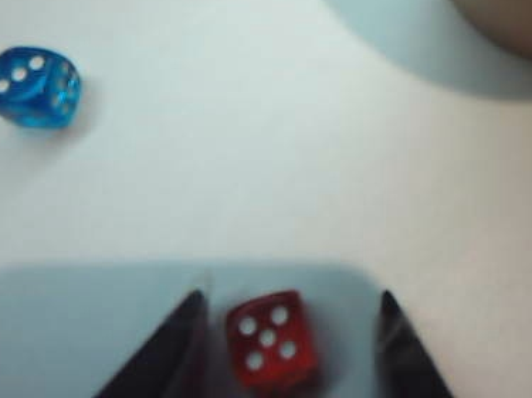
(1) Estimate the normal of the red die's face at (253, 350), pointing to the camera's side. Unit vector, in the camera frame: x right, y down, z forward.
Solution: (-0.06, -0.13, -0.99)
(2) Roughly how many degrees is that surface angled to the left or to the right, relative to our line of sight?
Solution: 4 degrees to the left
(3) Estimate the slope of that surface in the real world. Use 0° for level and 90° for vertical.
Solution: 7 degrees
